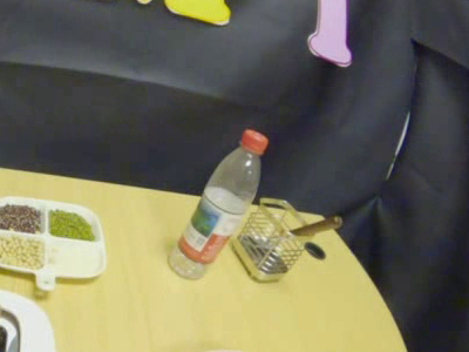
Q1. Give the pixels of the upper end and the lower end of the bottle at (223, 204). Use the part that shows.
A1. (257, 131) and (180, 275)

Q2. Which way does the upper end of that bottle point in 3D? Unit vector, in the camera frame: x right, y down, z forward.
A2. [0.42, -0.88, -0.23]

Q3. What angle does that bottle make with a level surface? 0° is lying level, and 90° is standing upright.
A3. 85 degrees.

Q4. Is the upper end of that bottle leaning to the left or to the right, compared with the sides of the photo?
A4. Right.

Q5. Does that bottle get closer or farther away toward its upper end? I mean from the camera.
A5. Closer.

